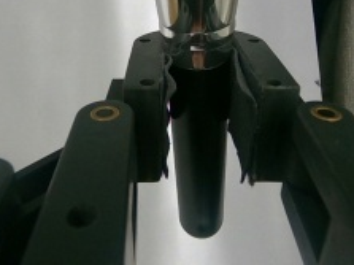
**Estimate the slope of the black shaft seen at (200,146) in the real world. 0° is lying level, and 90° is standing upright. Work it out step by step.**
Ends: upper (199,62); lower (201,237)
Axis, lower to upper (right, down, forward): (-0.04, -0.82, -0.57)
Up: (0.10, 0.02, -0.99)
Result: 33 degrees

